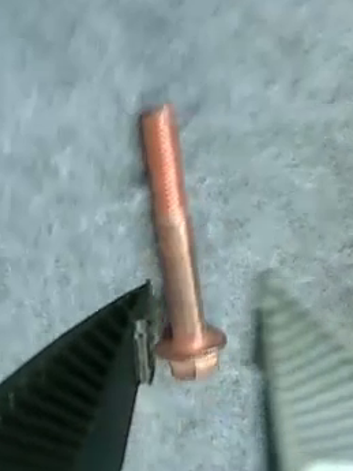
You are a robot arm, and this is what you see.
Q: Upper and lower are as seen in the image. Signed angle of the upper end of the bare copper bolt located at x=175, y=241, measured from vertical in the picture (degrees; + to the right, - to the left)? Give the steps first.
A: Ends: upper x=156, y=105; lower x=194, y=379
Result: -8
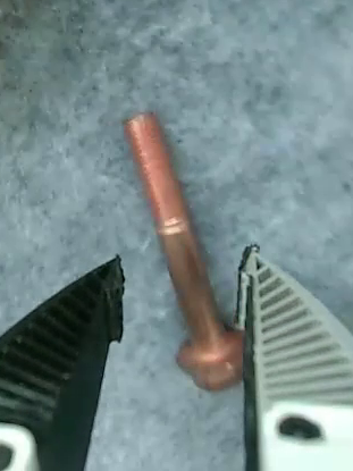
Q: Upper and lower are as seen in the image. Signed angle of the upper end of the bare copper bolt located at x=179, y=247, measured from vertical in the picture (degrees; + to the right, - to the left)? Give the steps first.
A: Ends: upper x=137, y=115; lower x=224, y=388
Result: -18
